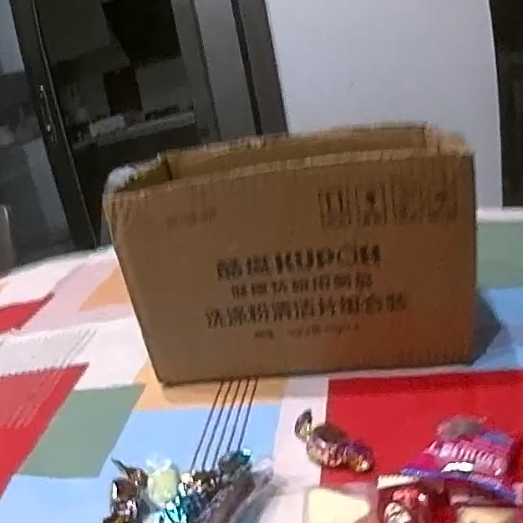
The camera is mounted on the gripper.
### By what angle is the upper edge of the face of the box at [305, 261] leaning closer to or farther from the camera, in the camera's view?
22 degrees closer to the camera.

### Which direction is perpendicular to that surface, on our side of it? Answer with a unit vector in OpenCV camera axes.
(-0.12, 0.38, -0.92)

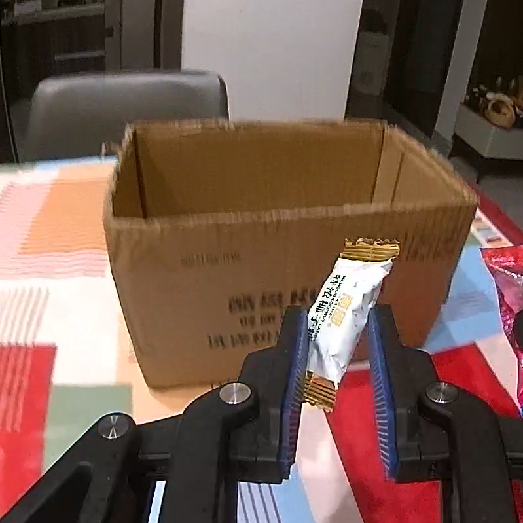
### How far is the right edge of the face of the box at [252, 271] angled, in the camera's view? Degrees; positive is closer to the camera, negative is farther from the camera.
-12

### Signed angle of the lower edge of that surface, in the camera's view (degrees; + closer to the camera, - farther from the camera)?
-42

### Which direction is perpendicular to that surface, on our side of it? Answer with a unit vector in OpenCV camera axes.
(0.17, 0.64, -0.75)

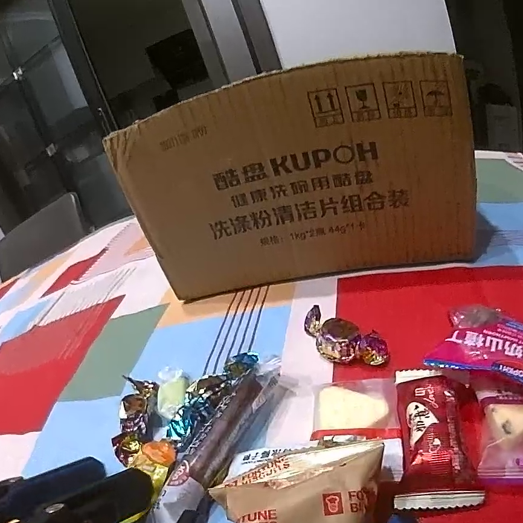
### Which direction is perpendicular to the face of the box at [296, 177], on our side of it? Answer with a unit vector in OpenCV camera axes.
(-0.15, 0.48, -0.86)

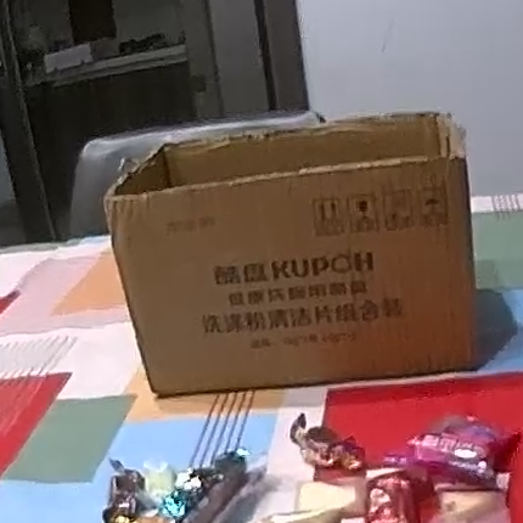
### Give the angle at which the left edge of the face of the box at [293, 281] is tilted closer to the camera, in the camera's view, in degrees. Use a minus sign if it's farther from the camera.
-7

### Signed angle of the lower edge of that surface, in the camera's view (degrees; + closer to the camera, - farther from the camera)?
-24

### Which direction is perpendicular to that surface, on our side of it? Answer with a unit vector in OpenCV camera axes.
(-0.15, 0.38, -0.91)

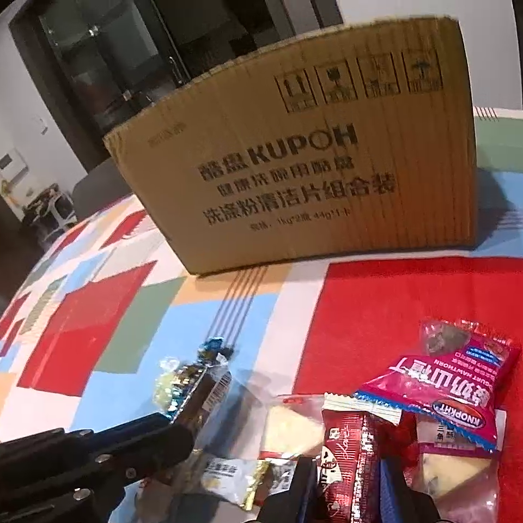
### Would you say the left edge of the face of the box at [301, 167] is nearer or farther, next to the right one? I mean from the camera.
Farther.

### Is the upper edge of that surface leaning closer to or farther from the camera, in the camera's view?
Closer to the camera.

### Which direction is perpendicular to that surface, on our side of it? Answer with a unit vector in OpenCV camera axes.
(-0.29, 0.67, -0.68)

